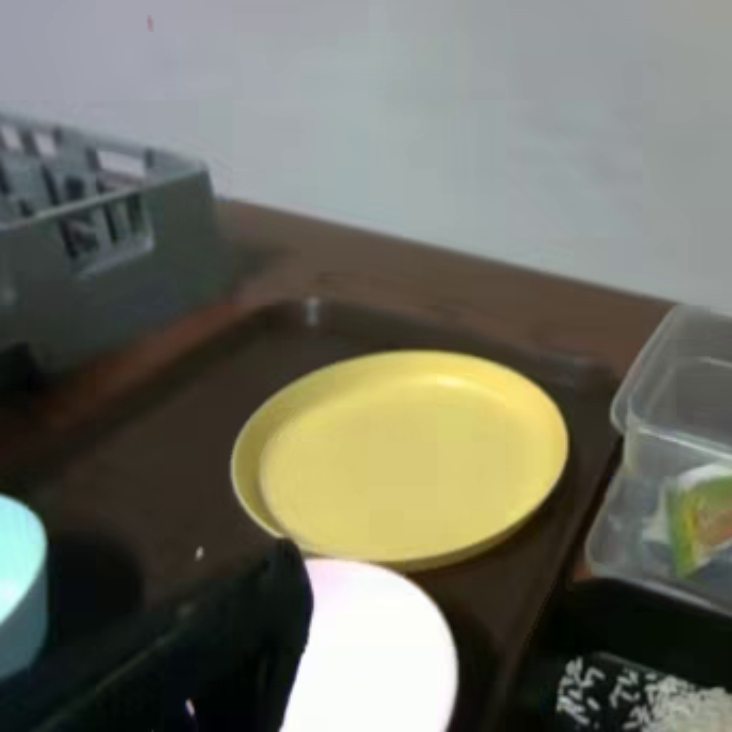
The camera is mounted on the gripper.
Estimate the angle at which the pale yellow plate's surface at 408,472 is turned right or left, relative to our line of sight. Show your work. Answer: Normal (right, down, forward): [-0.09, -0.84, -0.54]
Result: 7 deg left
